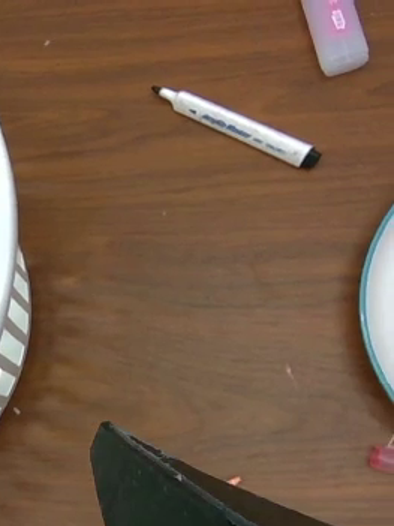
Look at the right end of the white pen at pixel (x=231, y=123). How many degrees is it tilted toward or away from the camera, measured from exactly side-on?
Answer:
Toward by 13°.
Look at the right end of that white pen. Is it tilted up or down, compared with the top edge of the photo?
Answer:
Down.
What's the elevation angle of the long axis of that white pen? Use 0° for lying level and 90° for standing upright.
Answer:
1°.
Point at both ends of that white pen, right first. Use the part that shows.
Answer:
(x=317, y=161) and (x=151, y=88)
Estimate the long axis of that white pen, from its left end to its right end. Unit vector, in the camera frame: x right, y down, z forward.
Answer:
x=0.84, y=0.52, z=-0.16
